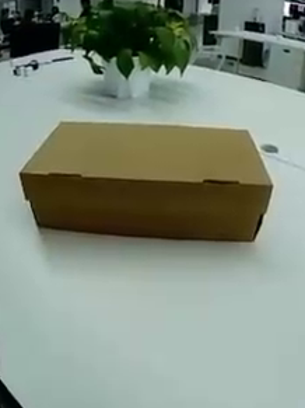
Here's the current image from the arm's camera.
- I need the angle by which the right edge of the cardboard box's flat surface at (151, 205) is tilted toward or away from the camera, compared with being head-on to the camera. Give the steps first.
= Normal (right, down, forward): (-0.08, 0.65, -0.76)
Result: toward the camera by 6 degrees
